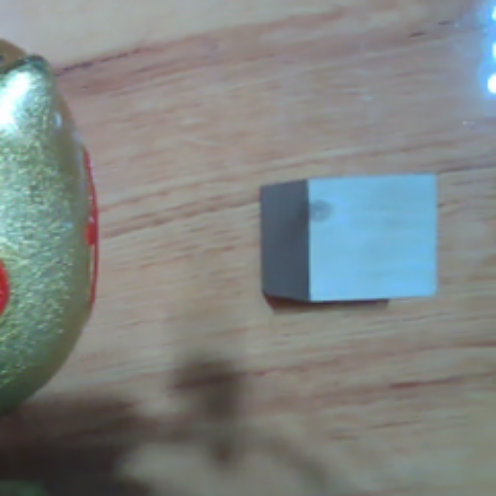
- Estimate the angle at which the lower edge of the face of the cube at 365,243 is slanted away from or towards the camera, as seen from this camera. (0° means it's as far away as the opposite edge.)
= 0 degrees
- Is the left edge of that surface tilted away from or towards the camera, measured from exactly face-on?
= towards the camera
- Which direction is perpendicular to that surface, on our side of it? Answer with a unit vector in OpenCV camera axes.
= x=0.38, y=0.01, z=-0.92
